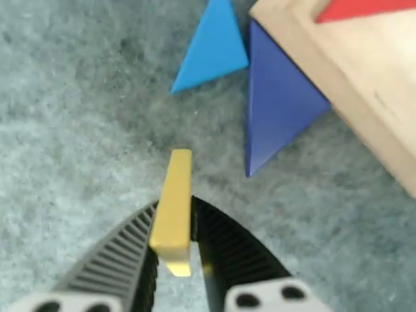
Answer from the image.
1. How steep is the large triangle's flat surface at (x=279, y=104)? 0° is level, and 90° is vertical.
1 degree.
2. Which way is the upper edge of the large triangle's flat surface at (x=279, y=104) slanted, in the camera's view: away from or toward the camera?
Toward the camera.
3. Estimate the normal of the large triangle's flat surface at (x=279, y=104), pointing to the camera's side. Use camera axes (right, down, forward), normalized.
(0.00, 0.34, -0.94)
